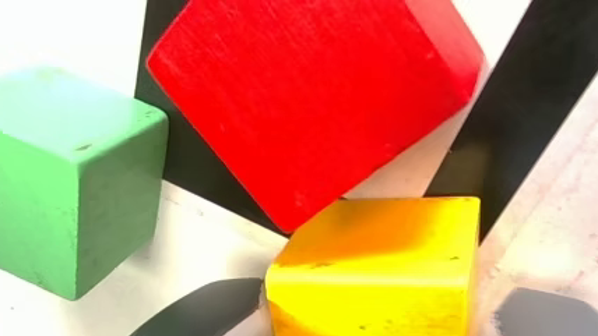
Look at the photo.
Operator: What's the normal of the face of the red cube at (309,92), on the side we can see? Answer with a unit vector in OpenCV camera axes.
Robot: x=-0.30, y=0.32, z=-0.90
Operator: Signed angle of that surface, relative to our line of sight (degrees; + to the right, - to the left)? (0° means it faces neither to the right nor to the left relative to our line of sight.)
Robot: -17
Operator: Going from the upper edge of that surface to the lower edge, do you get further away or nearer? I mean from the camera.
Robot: further away
